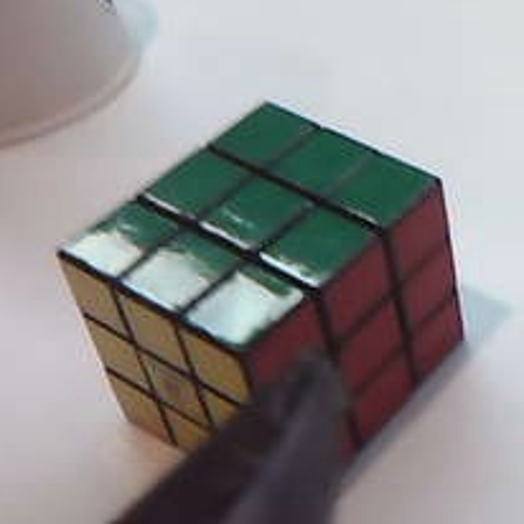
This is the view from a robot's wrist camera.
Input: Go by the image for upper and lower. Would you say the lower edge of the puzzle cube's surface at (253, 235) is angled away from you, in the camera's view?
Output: No
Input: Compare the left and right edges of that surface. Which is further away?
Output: Left
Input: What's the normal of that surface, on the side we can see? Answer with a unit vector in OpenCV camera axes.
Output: (-0.23, -0.67, -0.71)
